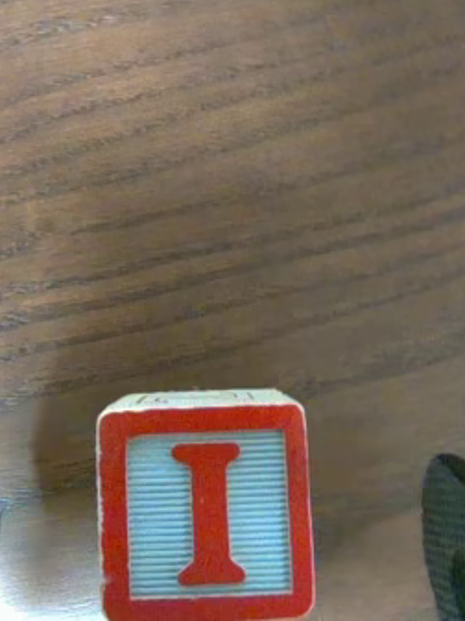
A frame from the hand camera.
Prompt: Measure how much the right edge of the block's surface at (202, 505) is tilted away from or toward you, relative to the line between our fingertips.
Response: Away by 1°.

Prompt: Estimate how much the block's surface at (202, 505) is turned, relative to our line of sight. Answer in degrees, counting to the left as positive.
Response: -1

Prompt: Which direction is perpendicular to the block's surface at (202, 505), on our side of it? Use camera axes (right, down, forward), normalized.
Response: x=0.07, y=-0.05, z=-1.00

